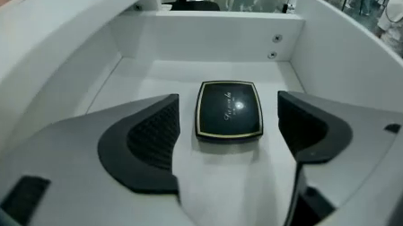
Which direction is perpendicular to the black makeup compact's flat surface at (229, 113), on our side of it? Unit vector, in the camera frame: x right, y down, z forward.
(-0.08, -0.39, -0.92)
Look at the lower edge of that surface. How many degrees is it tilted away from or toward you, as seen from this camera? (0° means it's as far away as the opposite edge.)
Toward me by 23 degrees.
